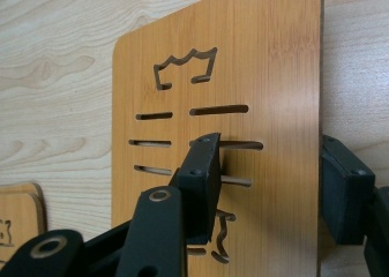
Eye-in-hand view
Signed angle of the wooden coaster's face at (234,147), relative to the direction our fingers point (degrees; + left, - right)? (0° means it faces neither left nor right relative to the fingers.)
33

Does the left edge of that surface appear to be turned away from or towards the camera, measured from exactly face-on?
Away.

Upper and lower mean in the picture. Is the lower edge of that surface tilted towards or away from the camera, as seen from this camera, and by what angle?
0 deg.

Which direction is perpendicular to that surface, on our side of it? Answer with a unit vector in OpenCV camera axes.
(-0.67, -0.03, -0.74)

